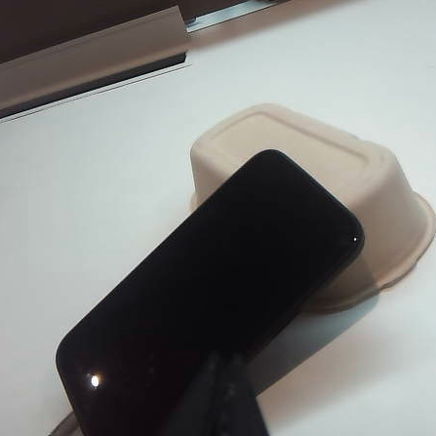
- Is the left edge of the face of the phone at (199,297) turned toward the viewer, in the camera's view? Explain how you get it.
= Normal (right, down, forward): (-0.44, -0.39, -0.81)
Result: No.
